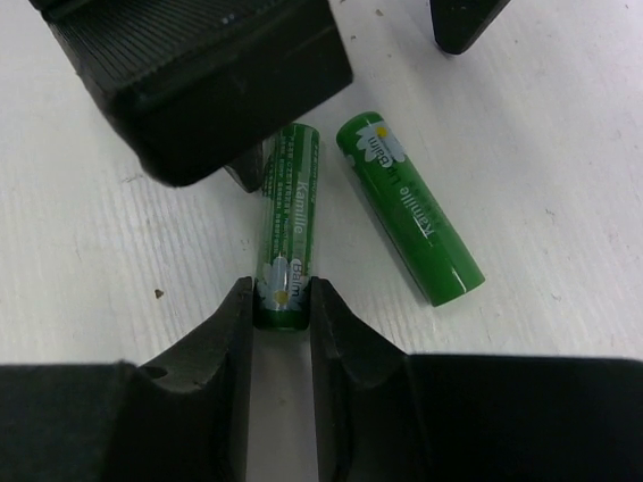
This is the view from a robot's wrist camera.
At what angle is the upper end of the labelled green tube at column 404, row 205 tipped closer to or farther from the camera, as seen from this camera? 7 degrees farther.
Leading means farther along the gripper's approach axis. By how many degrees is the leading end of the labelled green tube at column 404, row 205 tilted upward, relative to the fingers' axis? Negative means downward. 28
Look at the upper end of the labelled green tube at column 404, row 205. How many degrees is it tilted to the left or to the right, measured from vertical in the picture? 31 degrees left.
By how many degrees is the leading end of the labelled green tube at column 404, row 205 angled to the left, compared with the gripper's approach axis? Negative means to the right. 29
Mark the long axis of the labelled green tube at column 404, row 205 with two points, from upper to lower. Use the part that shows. column 353, row 118 and column 458, row 296
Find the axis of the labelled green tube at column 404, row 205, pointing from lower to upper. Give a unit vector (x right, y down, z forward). (-0.47, -0.87, 0.14)
